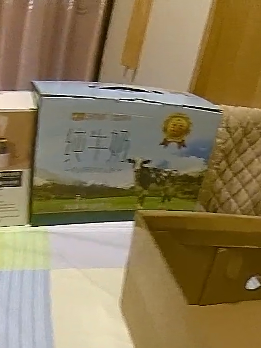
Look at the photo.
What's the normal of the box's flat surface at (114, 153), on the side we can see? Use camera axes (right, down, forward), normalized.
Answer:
[0.33, 0.40, -0.86]
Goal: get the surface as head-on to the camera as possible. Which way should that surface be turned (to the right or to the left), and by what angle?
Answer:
Turn it 18° left.
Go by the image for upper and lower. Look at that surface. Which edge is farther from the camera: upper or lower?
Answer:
Lower.
